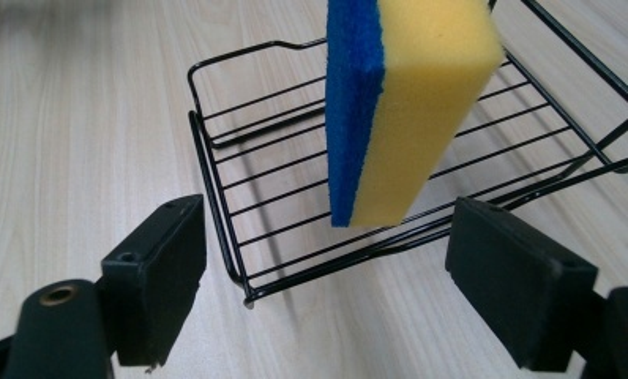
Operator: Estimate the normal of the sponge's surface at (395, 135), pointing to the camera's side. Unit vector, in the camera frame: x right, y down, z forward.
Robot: [0.03, 0.90, -0.43]
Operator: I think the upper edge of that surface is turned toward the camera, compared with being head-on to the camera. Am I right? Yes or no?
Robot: Yes.
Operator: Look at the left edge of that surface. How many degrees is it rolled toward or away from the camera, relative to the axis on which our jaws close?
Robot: 0°.
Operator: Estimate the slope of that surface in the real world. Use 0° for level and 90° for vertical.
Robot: 89°.
